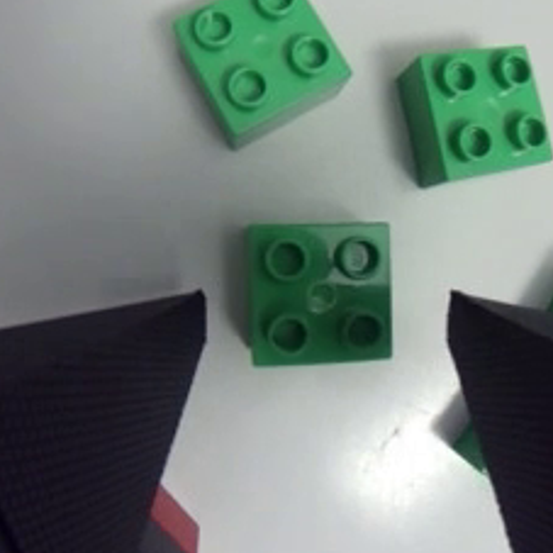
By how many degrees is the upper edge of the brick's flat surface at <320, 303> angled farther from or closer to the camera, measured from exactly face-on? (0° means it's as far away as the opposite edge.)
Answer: Closer by 6 degrees.
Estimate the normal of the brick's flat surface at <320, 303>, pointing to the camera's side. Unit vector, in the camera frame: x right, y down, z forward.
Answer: x=0.05, y=0.05, z=-1.00
